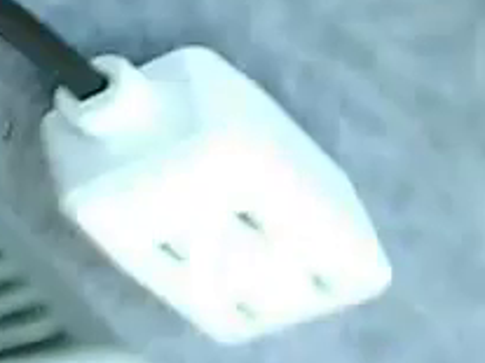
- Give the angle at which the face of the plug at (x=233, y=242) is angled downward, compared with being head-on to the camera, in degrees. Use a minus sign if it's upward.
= 47
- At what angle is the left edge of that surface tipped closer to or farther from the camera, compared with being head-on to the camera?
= closer by 12 degrees
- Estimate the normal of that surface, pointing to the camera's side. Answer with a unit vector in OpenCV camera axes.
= (0.16, 0.69, -0.70)
